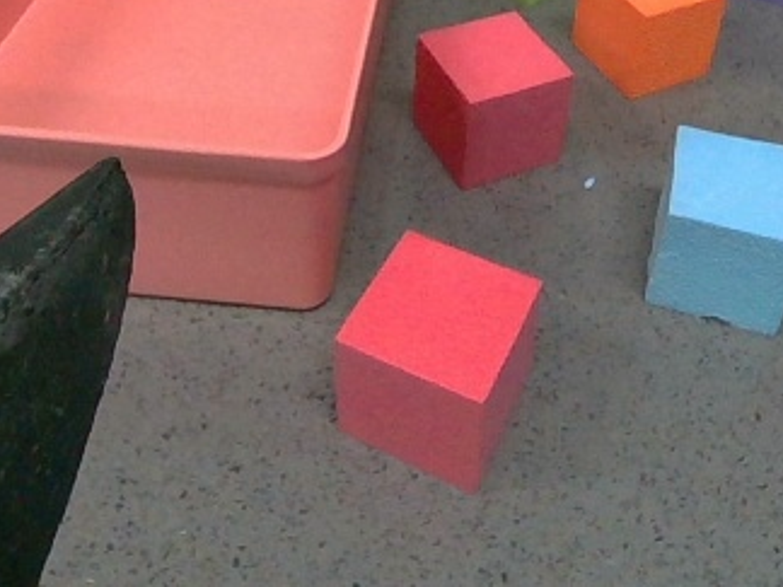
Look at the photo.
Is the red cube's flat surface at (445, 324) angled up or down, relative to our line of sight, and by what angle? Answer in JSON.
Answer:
{"direction": "up", "degrees": 38}
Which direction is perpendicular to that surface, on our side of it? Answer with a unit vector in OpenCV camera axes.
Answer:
x=0.02, y=-0.63, z=-0.78
